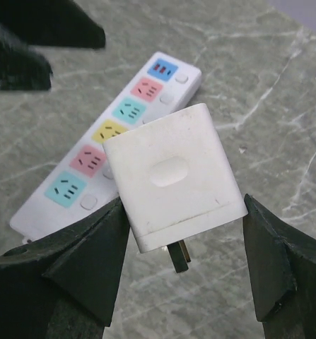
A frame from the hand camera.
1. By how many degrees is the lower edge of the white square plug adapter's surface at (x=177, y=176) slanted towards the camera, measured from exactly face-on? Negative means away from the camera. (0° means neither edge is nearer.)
3
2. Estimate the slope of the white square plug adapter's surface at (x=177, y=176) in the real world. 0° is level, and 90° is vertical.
22°
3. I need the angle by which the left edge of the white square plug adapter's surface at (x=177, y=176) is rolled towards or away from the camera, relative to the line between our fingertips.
away from the camera by 3°
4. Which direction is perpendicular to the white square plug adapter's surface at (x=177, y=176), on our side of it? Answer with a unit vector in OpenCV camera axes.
[-0.20, -0.09, -0.98]
